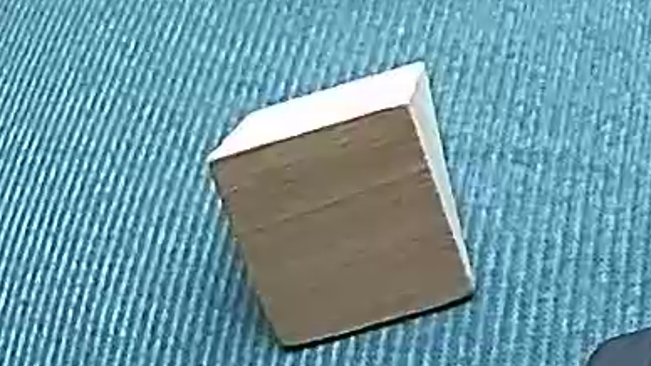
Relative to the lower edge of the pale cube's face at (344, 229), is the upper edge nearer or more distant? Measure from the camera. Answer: Nearer
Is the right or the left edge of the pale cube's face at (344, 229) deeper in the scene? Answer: The left edge
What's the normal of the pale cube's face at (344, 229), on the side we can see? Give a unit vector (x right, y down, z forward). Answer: [-0.18, 0.26, -0.95]
